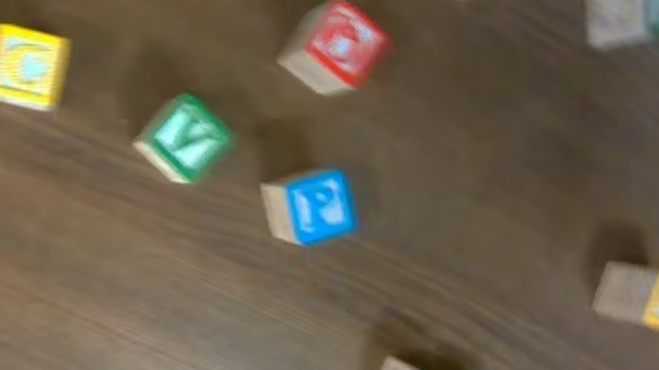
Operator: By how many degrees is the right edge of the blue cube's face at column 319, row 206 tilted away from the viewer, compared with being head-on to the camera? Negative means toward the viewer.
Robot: 26
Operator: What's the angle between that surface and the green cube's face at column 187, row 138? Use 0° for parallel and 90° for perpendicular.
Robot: 2°
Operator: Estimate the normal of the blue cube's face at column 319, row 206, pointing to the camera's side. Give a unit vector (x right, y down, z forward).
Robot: [0.45, 0.03, -0.89]
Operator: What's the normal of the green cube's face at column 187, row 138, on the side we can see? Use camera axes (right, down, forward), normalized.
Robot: [0.42, 0.03, -0.91]
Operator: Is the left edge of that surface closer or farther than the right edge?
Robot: Closer
